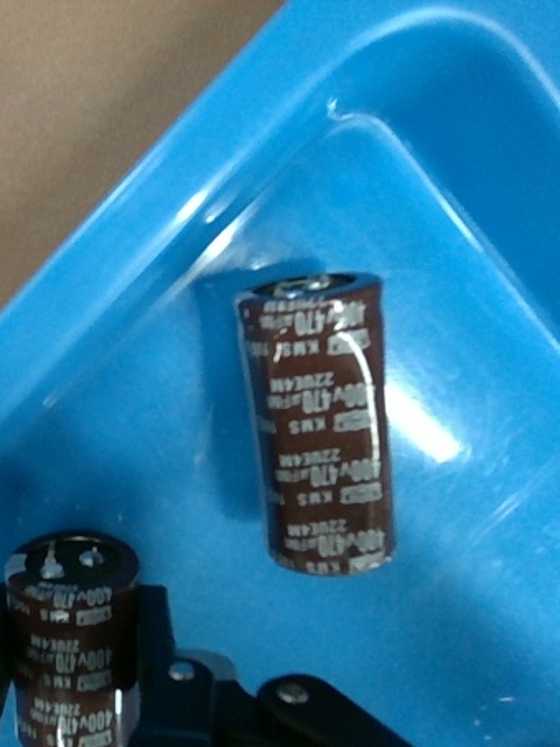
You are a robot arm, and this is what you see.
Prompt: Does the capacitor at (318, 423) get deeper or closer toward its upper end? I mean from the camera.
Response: closer

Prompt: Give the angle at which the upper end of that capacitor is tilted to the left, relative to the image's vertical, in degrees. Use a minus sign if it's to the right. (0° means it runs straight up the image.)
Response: 6

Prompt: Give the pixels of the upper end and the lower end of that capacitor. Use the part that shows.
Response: (301, 276) and (334, 574)

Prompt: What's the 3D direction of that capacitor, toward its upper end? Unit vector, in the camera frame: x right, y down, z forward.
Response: x=-0.13, y=-0.94, z=-0.31

